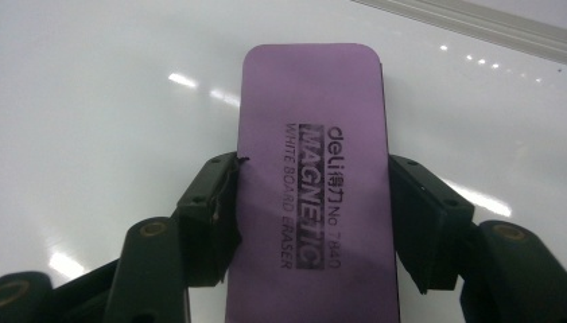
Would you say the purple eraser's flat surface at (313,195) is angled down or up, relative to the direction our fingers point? up
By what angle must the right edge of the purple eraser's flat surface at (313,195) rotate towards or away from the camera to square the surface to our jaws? turn it 4° away from the camera
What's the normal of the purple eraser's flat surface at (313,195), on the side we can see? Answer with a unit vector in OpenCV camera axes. [-0.06, -0.21, -0.97]
